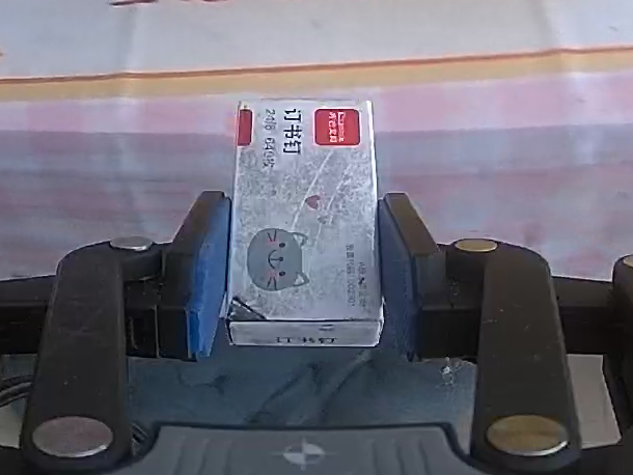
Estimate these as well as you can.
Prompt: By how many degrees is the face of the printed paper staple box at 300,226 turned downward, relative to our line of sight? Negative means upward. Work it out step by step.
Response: Normal (right, down, forward): x=-0.01, y=-0.51, z=-0.86
Result: -31

